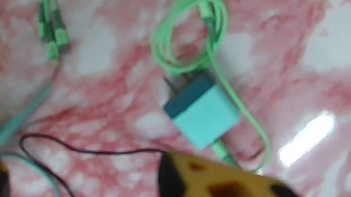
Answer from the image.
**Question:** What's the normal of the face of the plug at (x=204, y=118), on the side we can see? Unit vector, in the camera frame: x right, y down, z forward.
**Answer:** x=-0.12, y=0.24, z=-0.96

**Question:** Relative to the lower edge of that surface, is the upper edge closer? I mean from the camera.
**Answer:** yes

